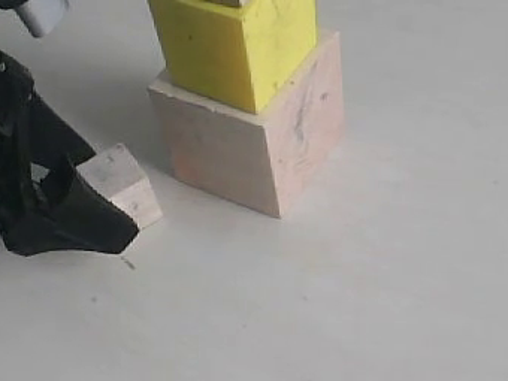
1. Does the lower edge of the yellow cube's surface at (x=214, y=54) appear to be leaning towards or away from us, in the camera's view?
Away
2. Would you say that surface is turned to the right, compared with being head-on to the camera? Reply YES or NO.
NO
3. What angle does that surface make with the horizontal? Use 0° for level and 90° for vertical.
89 degrees
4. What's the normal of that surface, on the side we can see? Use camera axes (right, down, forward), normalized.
[-0.53, 0.70, -0.48]
